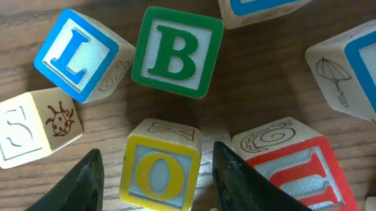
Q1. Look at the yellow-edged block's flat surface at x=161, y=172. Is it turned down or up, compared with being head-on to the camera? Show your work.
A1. Normal (right, down, forward): x=-0.04, y=0.15, z=-0.99
Result: down

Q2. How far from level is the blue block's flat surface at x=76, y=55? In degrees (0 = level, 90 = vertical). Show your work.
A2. Normal (right, down, forward): x=-0.04, y=0.16, z=-0.99
Up: x=-0.05, y=0.15, z=-0.99
Result: 1 degree

